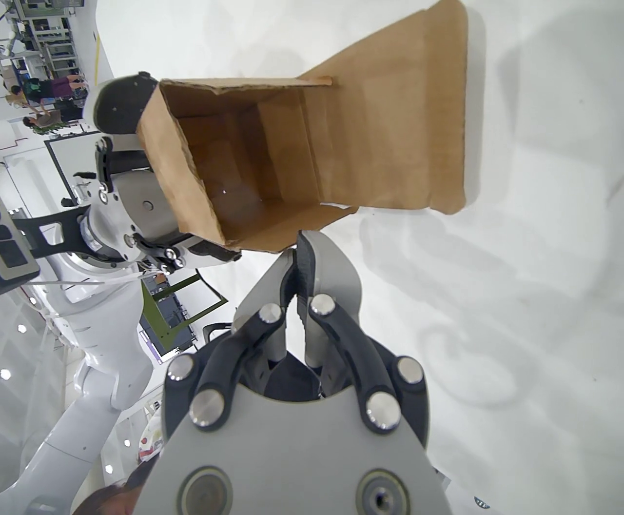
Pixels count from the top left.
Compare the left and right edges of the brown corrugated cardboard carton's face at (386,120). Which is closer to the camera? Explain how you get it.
Normal (right, down, forward): [-0.67, 0.46, -0.59]
Result: the right edge

